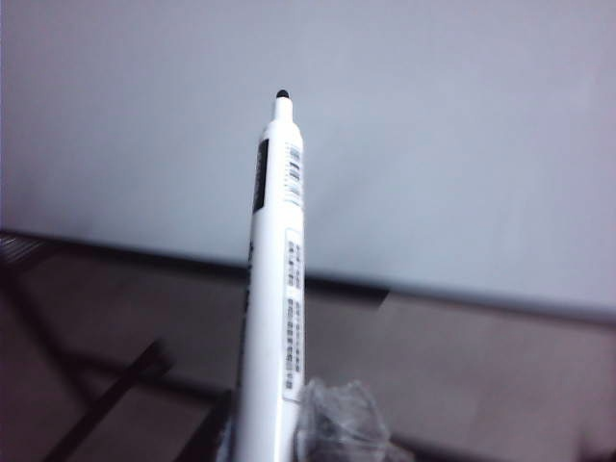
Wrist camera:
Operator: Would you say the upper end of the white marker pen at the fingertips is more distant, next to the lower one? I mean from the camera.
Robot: yes
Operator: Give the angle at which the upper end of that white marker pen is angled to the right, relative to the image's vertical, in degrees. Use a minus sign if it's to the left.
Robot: 2
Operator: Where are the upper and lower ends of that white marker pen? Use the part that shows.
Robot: (282, 90) and (271, 461)
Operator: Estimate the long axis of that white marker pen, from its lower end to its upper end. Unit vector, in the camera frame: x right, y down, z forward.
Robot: x=-0.01, y=-0.88, z=0.48
